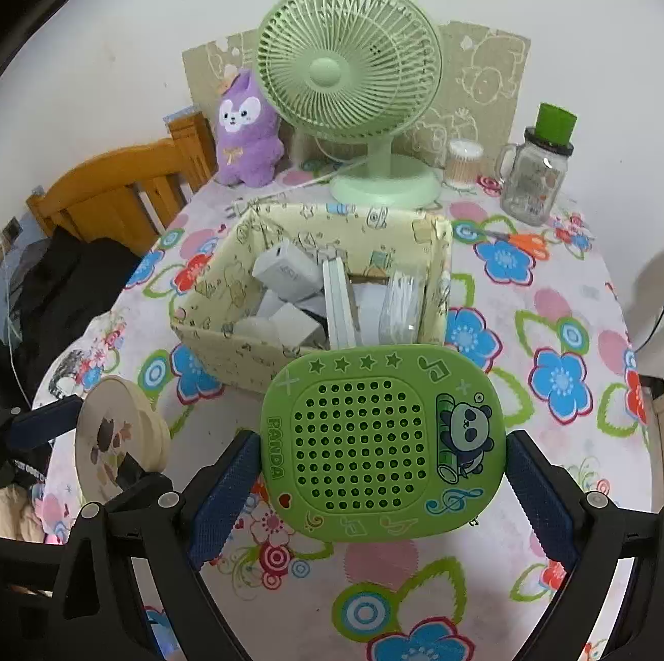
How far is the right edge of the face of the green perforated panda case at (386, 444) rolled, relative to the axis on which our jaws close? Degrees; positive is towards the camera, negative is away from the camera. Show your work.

Normal (right, down, forward): (-0.18, -0.33, -0.93)
Line between the fingertips: (0.99, 0.00, -0.16)
Result: 2

